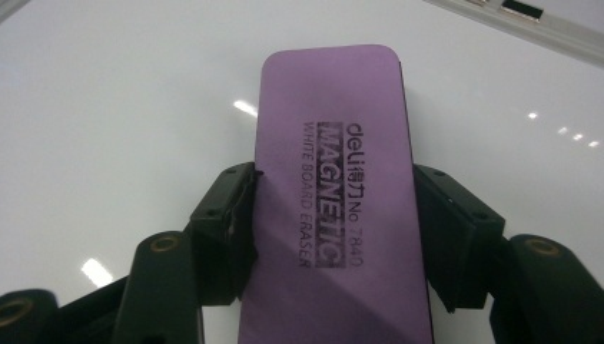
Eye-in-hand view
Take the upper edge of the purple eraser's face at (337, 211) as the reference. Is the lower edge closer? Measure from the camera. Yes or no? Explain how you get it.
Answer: Normal (right, down, forward): (-0.10, -0.31, -0.95)
Result: Yes
